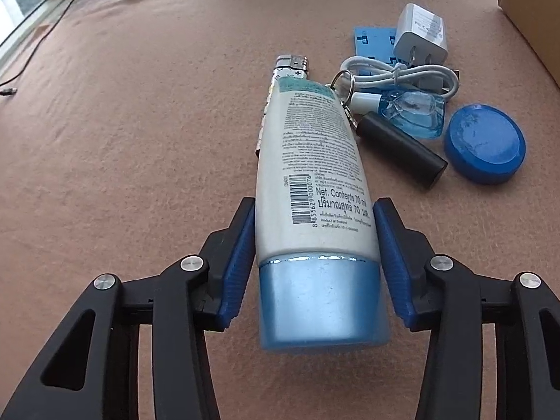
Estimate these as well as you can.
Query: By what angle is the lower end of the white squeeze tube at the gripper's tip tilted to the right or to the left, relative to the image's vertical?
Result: 6° right
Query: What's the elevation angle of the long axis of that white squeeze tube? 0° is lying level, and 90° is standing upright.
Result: 5°
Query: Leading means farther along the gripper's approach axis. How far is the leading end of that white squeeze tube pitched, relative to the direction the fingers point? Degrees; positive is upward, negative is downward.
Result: 30
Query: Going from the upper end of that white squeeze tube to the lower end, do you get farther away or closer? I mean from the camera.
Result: closer
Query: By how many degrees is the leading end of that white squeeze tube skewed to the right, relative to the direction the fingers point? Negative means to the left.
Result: -6
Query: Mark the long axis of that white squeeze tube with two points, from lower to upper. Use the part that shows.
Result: (326, 352) and (296, 54)
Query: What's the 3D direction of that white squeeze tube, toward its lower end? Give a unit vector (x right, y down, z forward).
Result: [0.03, 0.87, -0.49]
